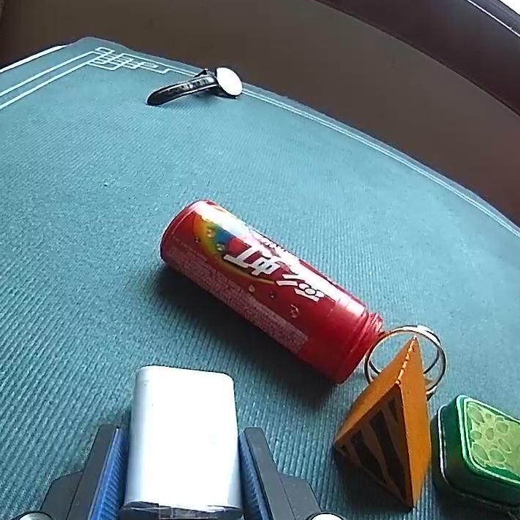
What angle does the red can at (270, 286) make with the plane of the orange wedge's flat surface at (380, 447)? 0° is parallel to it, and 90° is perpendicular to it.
1 deg
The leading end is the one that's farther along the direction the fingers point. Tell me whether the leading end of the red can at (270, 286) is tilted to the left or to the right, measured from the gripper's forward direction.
Left
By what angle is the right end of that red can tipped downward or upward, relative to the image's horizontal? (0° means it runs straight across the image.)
Down by 36 deg
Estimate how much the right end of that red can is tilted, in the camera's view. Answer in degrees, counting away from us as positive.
-8
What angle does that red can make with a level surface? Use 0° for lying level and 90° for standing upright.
1 deg
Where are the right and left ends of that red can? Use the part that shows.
(364, 358) and (173, 217)
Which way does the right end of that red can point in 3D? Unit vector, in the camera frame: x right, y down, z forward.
x=0.80, y=0.57, z=-0.19
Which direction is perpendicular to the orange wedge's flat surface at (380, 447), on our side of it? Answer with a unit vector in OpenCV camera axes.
x=-0.47, y=0.37, z=-0.80
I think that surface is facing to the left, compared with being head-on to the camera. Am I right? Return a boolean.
True
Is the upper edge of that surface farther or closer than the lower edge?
Closer
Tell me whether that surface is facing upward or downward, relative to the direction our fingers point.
Down
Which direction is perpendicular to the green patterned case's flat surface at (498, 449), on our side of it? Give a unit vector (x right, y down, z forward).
x=0.33, y=-0.77, z=-0.55
